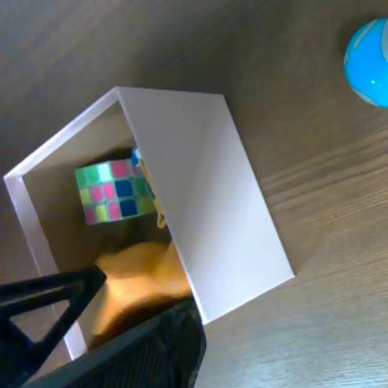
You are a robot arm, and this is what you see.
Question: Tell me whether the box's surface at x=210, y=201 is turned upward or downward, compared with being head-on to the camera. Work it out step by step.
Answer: Normal (right, down, forward): x=0.57, y=-0.33, z=-0.75
Result: up

